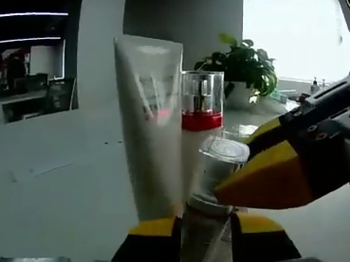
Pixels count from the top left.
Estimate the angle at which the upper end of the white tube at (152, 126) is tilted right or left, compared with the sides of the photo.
Left by 5°.
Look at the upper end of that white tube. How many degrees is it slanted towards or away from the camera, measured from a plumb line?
Away by 4°.
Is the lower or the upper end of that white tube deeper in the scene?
Lower.
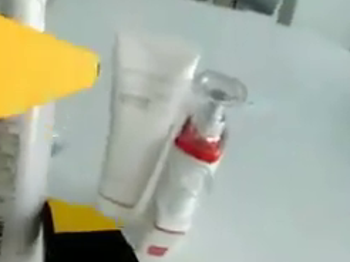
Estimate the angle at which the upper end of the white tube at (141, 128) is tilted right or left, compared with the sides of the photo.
Right by 14°.
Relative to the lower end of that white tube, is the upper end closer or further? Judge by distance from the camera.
Closer.
